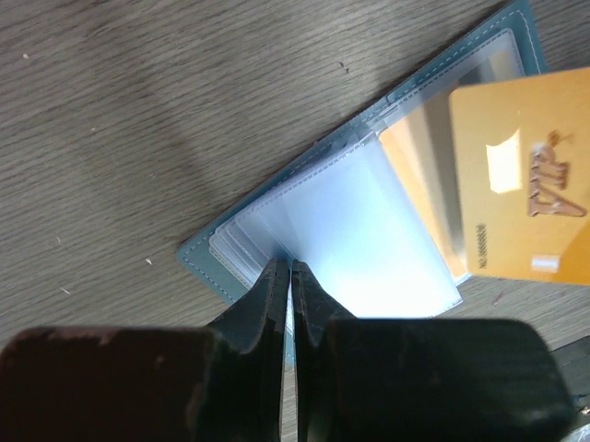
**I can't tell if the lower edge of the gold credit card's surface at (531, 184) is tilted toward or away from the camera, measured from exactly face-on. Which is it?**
away from the camera

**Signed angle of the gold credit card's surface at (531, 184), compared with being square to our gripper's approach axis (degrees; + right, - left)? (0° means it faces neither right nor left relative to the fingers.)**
-36

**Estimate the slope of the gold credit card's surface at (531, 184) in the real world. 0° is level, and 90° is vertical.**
50°

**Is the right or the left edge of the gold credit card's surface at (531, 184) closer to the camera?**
the right edge

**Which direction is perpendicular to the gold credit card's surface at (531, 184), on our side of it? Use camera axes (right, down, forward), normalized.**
[-0.58, 0.56, -0.59]

